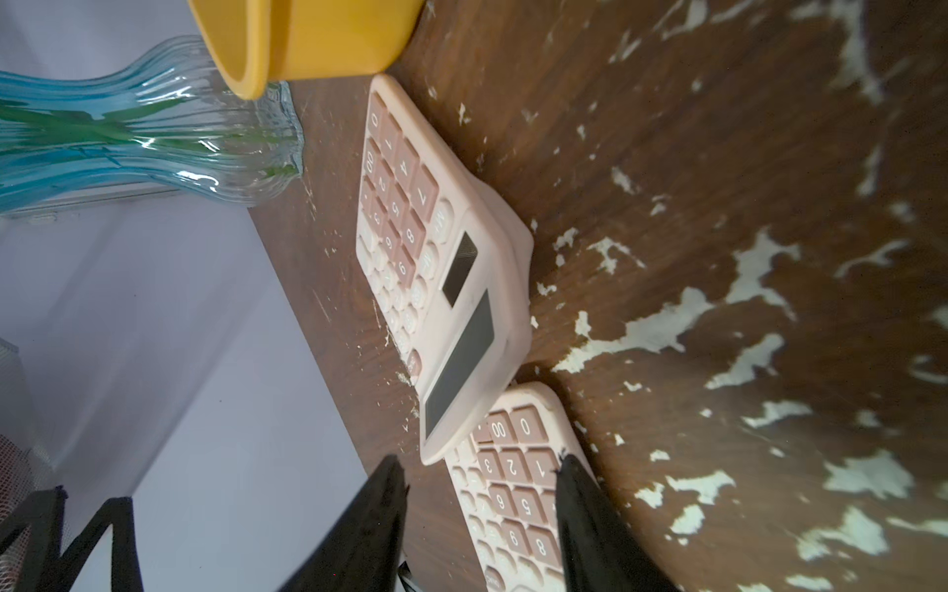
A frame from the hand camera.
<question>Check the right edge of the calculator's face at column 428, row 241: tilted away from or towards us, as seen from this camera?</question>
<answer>towards</answer>
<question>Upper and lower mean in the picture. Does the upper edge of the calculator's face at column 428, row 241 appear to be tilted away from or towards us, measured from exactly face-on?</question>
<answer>towards</answer>
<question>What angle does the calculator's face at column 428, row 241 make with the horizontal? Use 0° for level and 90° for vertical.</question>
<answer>8 degrees</answer>
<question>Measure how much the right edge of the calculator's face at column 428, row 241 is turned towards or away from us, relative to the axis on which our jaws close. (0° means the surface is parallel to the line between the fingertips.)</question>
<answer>towards by 52 degrees</answer>
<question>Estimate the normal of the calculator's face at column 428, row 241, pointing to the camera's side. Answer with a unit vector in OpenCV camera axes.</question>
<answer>[-0.79, 0.22, -0.57]</answer>
